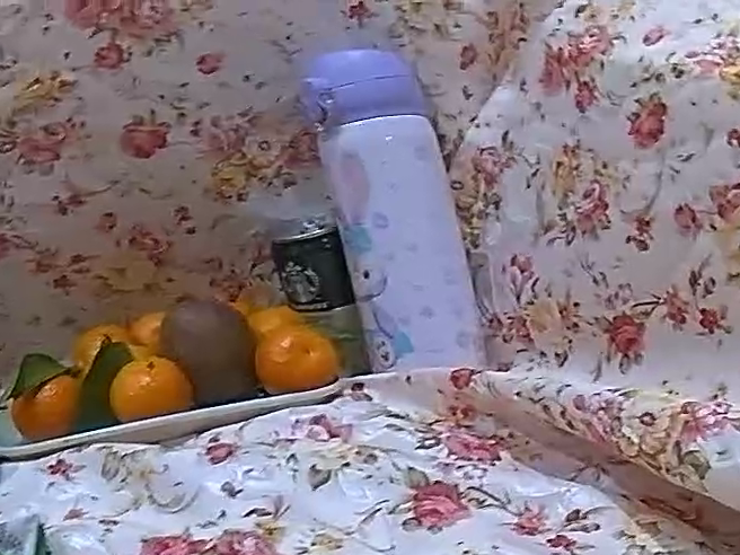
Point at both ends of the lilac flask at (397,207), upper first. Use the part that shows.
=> (352,48) and (433,371)
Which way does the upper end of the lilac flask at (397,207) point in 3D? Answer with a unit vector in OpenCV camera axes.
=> (-0.20, -0.98, -0.02)
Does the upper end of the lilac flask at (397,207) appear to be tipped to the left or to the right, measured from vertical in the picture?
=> left
